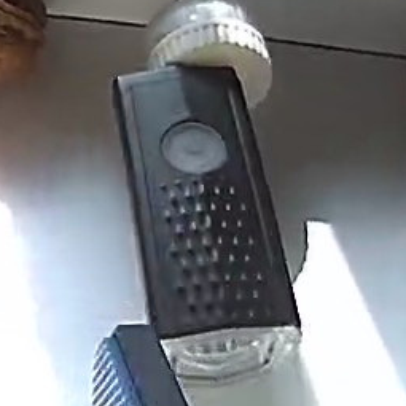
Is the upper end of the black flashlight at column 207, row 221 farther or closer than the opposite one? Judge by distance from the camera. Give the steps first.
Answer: Ends: upper column 180, row 63; lower column 230, row 379
Axis, lower to upper (right, down, forward): x=-0.13, y=-0.80, z=0.59
Result: farther
